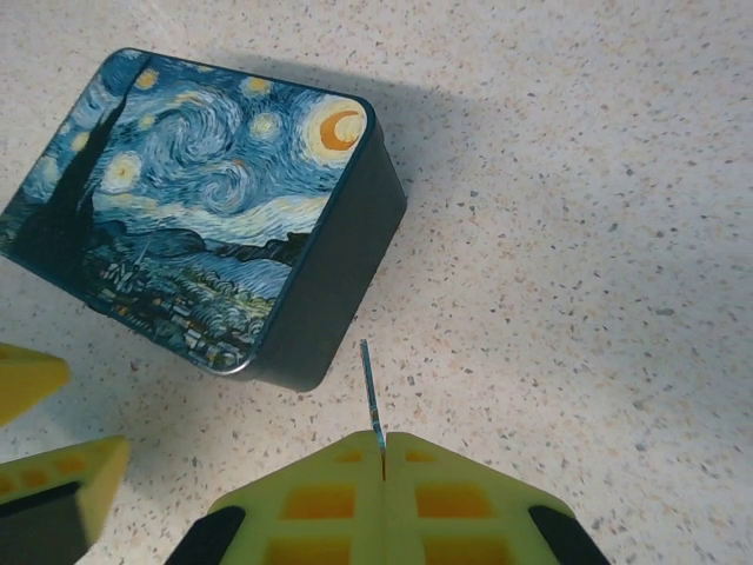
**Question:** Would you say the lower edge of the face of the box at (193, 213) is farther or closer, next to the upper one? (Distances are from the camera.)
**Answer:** closer

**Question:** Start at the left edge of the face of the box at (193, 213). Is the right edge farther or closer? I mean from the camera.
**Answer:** closer

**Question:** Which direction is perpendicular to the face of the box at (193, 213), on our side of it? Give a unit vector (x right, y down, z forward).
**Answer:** x=-0.27, y=-0.32, z=-0.91

